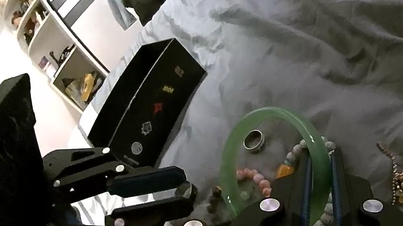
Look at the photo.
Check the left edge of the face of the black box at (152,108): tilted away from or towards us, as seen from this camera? Towards us
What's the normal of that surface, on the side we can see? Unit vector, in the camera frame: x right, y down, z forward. x=0.56, y=0.10, z=-0.82
